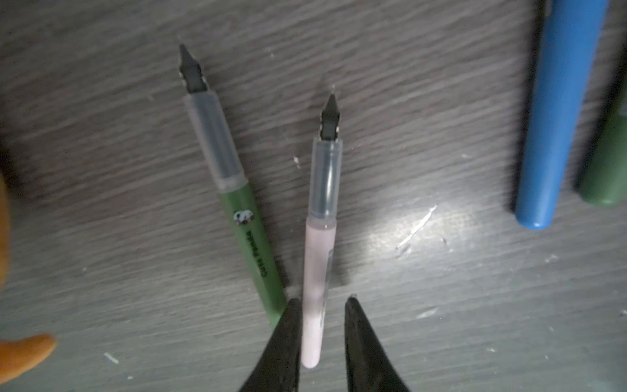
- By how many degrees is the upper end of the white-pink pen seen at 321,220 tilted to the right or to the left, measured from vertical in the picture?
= Right by 5 deg.
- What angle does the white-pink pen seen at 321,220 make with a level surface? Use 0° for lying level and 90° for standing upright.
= 2 deg.
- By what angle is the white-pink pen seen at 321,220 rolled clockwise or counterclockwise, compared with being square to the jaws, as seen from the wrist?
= CW by 4 deg.
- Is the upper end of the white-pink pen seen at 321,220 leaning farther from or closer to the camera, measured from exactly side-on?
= Closer.
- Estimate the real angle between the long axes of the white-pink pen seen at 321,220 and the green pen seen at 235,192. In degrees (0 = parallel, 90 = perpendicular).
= 18 deg.
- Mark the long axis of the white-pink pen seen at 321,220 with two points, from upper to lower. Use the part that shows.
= 332,93 and 309,368
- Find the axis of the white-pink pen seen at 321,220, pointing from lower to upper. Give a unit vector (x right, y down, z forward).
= (0.07, -0.92, -0.38)
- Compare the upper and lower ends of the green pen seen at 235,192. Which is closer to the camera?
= Upper.
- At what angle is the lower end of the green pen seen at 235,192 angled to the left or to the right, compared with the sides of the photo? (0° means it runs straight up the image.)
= Right by 20 deg.
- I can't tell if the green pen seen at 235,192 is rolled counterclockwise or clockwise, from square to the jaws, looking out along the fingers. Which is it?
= CCW.
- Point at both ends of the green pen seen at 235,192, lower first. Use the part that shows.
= 282,320 and 180,44
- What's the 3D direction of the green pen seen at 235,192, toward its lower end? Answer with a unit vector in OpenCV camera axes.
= (0.24, 0.90, 0.36)
